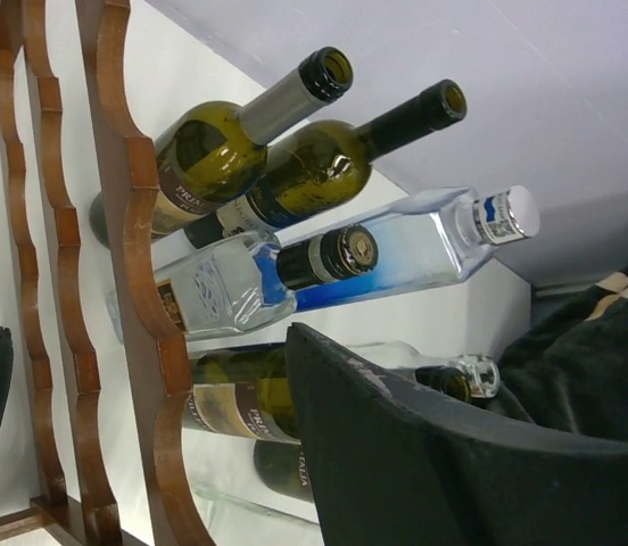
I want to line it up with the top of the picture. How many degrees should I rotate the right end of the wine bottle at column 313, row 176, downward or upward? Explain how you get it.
Ends: right column 461, row 91; left column 191, row 245
Result: turn it down by 30°
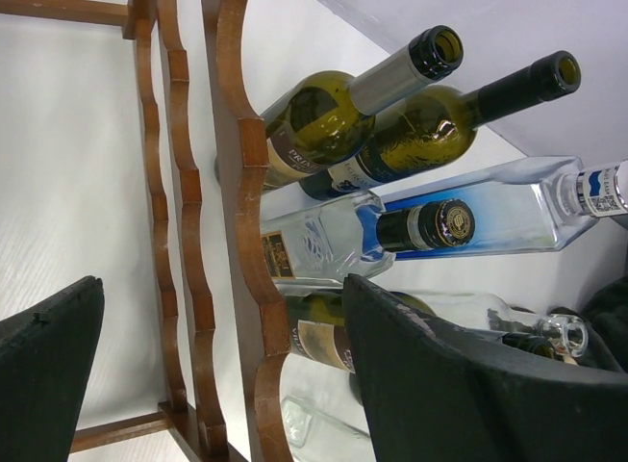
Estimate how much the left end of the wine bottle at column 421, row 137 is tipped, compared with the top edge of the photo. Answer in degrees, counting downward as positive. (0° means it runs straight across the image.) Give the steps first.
Ends: left column 306, row 196; right column 575, row 58
Result: 27
